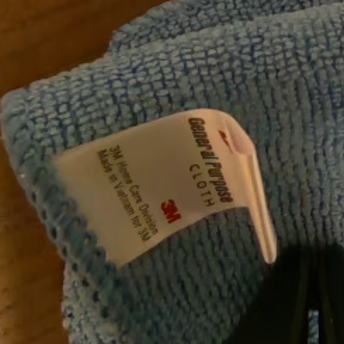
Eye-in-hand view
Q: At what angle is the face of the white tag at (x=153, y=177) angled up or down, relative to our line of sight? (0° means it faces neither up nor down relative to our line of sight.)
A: 25 deg down.
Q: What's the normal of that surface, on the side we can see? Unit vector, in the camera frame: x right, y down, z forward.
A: x=0.02, y=0.42, z=-0.91
